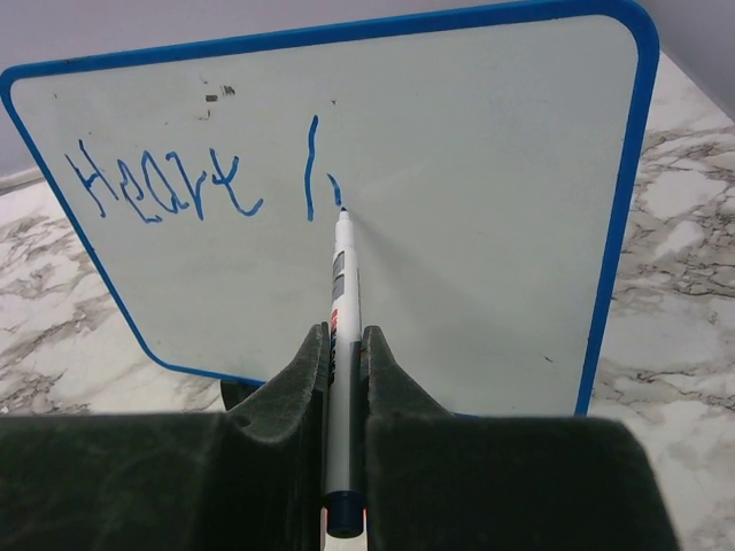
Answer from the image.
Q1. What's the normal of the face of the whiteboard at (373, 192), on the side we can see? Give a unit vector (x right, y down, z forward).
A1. [-0.30, 0.56, -0.77]

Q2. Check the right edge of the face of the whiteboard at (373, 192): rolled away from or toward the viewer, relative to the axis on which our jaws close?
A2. Toward.

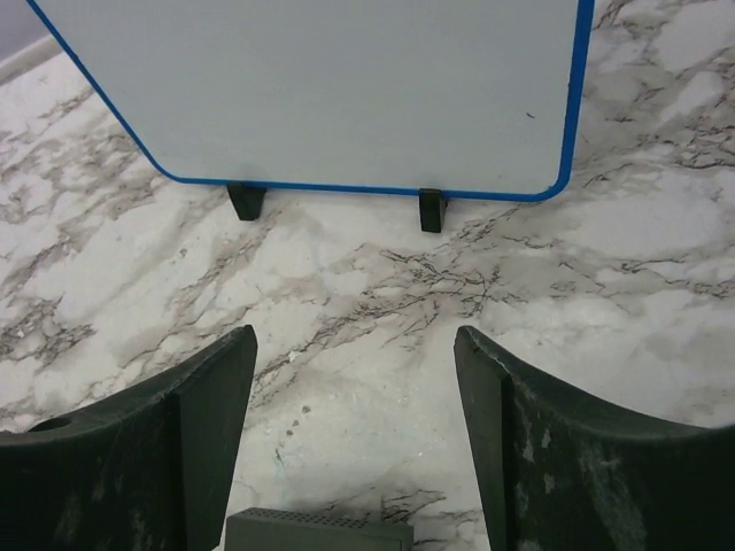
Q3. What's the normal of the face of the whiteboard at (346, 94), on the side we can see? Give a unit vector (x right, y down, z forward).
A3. [-0.31, 0.81, -0.51]

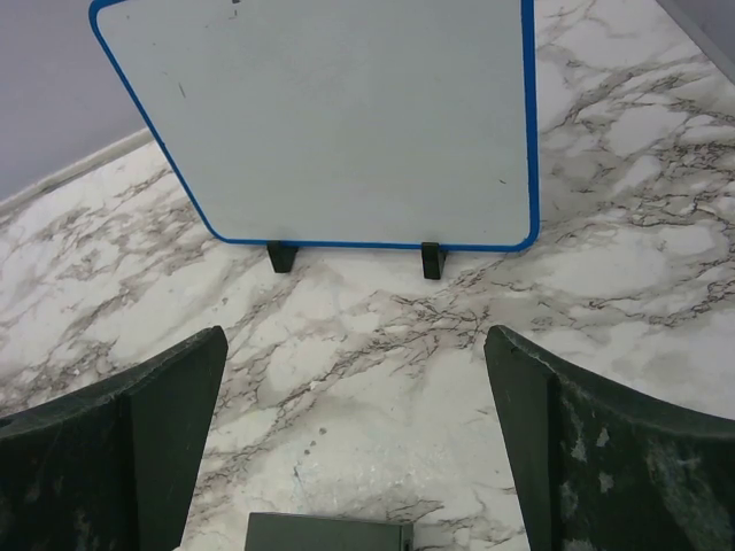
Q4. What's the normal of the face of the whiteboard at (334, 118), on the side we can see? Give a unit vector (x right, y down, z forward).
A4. [-0.35, 0.67, -0.65]

